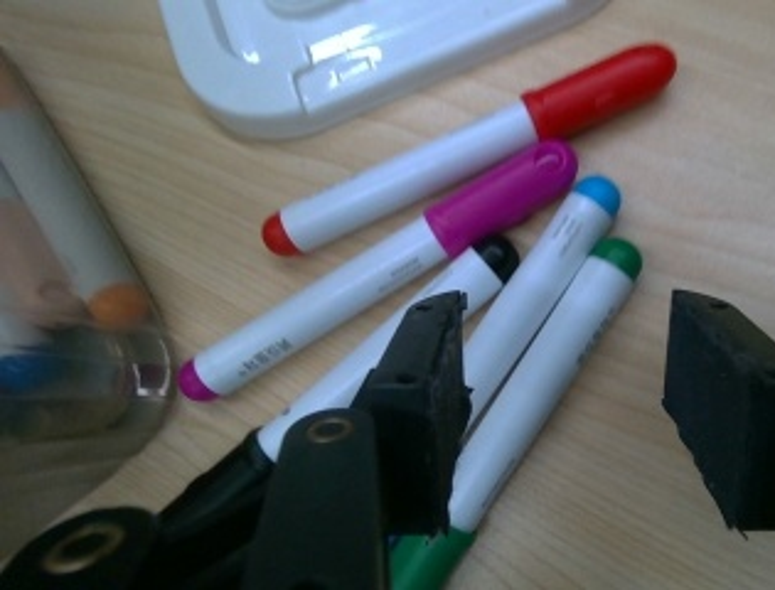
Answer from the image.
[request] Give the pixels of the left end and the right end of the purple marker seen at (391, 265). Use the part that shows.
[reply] (182, 390) and (574, 156)
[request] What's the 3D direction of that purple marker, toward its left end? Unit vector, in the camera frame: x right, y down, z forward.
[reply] [-0.83, 0.51, 0.23]
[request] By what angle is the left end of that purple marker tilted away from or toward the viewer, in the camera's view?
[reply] Away from the viewer by 13°
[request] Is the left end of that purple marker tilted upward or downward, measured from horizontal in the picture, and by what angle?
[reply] Downward by 31°
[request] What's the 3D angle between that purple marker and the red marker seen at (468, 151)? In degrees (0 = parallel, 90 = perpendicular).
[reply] 8°
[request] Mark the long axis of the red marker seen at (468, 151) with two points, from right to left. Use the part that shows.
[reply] (674, 58) and (266, 243)
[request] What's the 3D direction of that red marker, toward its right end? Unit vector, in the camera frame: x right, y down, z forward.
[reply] [0.87, -0.39, -0.29]
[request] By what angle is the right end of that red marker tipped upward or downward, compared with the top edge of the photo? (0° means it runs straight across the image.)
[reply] Upward by 24°
